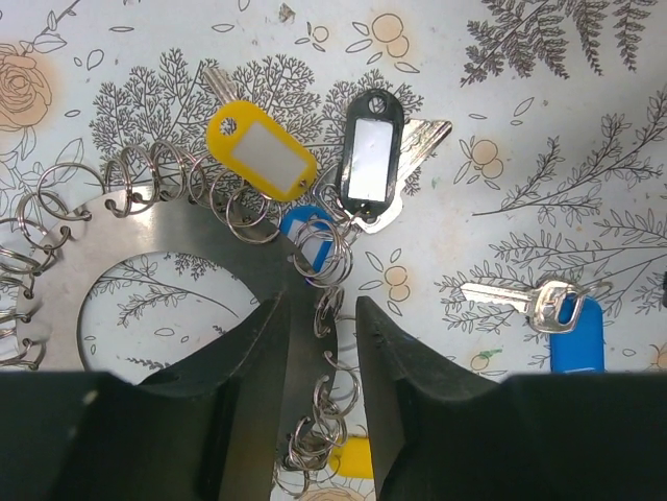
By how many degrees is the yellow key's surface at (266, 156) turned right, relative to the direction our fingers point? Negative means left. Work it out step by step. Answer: Normal (right, down, forward): [0.55, 0.55, -0.62]
Fingers: [-0.01, -0.76, 0.65]
Result: 33
